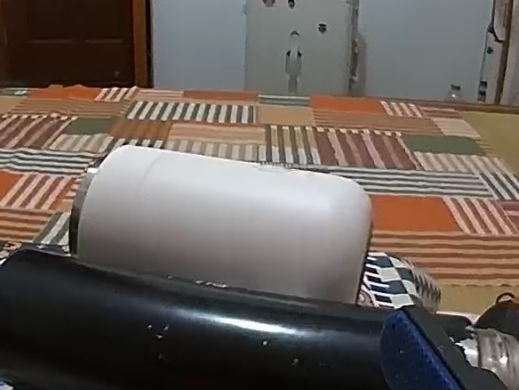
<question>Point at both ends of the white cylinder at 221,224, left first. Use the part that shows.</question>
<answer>74,200 and 368,245</answer>
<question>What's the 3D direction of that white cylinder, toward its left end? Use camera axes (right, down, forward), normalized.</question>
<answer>[-0.97, -0.13, 0.21]</answer>
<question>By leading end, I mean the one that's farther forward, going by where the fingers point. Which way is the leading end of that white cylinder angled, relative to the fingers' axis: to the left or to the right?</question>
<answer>to the left</answer>
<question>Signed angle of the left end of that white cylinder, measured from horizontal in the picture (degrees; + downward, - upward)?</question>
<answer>-9</answer>
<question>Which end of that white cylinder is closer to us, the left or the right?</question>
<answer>the right end</answer>
